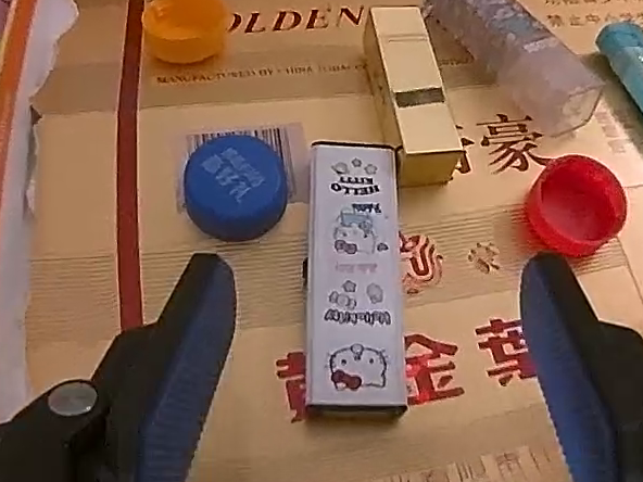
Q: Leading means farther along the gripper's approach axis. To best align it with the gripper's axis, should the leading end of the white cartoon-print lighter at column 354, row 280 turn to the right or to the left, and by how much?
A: Turn it 2° right.
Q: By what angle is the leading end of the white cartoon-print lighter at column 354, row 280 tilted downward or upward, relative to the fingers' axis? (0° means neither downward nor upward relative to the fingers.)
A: 36° up.
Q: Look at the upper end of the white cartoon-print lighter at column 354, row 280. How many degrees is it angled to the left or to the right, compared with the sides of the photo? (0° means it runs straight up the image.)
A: 1° left.
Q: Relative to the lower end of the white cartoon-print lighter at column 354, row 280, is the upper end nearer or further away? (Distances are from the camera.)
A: Further away.
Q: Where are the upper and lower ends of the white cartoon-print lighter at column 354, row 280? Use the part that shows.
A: column 352, row 142 and column 356, row 417
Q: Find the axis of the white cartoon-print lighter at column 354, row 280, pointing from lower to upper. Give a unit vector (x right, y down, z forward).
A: (0.02, -0.90, 0.44)
